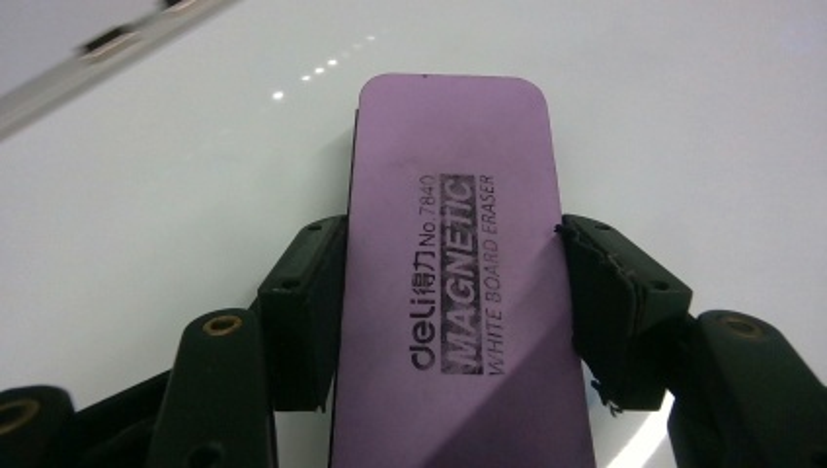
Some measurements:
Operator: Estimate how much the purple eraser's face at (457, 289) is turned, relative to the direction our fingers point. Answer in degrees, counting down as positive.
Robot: -39
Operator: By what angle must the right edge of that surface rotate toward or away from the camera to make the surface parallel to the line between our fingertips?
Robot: Turn it 2° toward the camera
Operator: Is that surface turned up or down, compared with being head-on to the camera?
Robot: Up
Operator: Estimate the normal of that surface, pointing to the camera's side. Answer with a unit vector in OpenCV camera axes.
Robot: x=0.03, y=-0.37, z=-0.93
